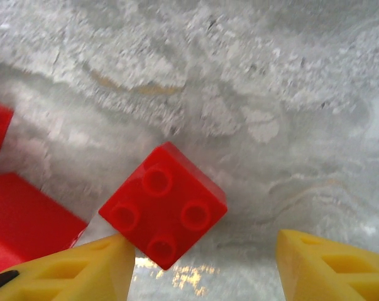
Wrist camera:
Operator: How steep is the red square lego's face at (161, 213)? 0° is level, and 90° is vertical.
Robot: 3°
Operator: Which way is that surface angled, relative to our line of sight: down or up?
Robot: down
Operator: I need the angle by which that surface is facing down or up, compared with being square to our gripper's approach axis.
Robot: up by 19°
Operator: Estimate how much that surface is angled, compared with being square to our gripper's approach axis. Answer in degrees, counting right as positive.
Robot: 2
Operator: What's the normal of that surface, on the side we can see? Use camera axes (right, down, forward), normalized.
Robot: [-0.02, 0.11, -0.99]
